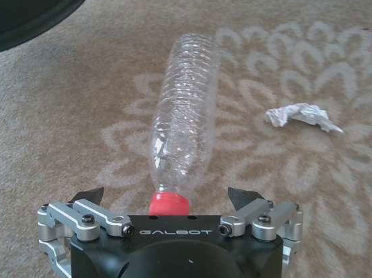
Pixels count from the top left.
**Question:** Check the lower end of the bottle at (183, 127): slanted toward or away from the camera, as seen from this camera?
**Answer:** toward

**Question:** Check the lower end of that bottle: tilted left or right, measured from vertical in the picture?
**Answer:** left

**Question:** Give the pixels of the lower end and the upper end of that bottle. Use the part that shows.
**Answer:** (168, 218) and (198, 34)

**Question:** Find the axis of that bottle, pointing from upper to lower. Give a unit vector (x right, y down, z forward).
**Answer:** x=-0.13, y=0.85, z=-0.50

